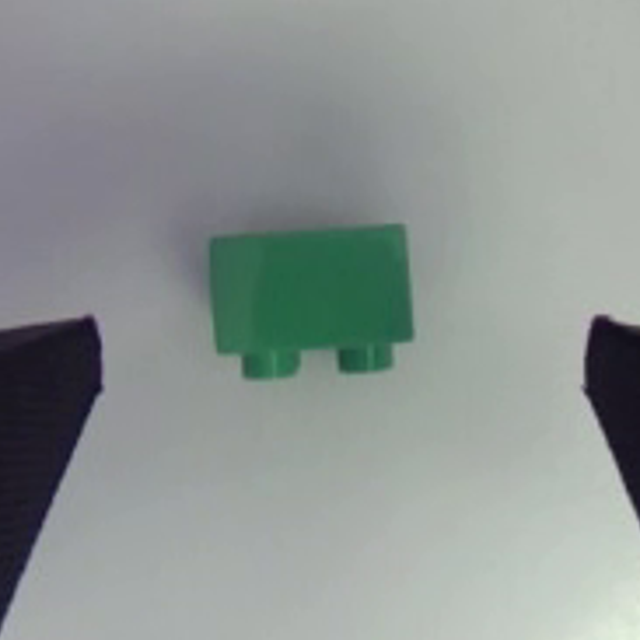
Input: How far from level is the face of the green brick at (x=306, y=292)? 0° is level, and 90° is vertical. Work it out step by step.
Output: Normal (right, down, forward): (0.01, 0.06, -1.00)
Up: (-0.01, 0.02, -1.00)
Result: 3 degrees
